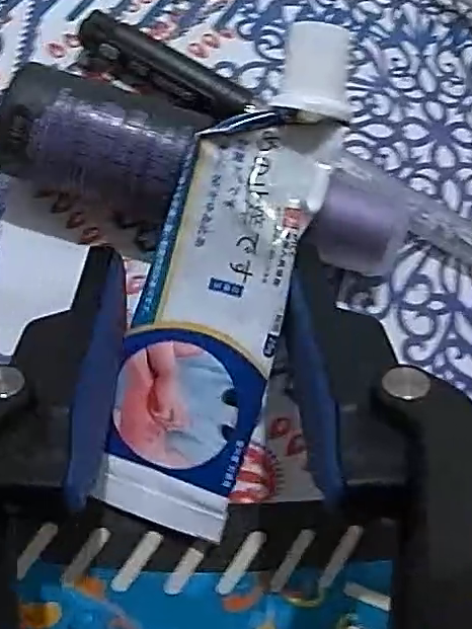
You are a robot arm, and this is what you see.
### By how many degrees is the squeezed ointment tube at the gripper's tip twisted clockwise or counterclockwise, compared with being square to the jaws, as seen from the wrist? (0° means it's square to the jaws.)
clockwise by 17 degrees

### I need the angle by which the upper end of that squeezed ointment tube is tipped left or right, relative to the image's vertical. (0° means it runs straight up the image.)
right by 14 degrees

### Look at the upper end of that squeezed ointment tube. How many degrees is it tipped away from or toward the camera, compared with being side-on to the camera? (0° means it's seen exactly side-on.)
away from the camera by 1 degree

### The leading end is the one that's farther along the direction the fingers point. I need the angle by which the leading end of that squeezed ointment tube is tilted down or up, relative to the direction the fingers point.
up by 55 degrees

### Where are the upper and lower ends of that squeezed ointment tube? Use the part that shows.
263,106 and 156,526

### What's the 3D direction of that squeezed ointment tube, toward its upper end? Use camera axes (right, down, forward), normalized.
(0.23, -0.97, 0.04)

